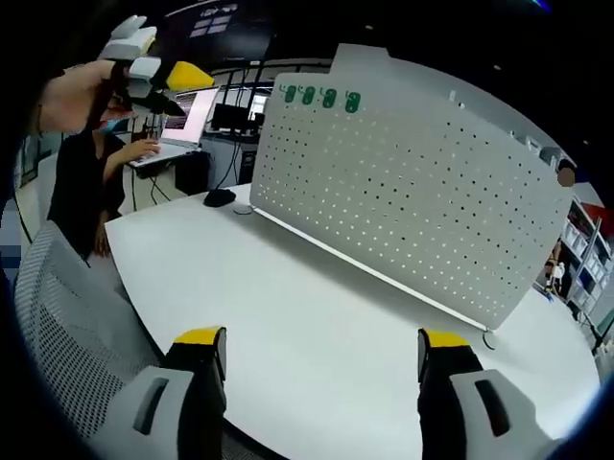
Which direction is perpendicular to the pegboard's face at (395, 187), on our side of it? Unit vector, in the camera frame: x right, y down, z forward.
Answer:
x=-0.53, y=0.28, z=-0.80
